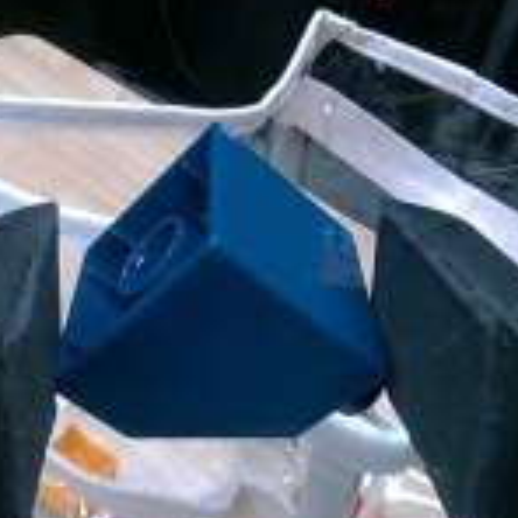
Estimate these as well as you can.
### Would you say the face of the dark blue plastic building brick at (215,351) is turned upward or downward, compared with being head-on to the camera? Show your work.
Normal (right, down, forward): x=0.07, y=0.54, z=-0.84
Result: Downward.

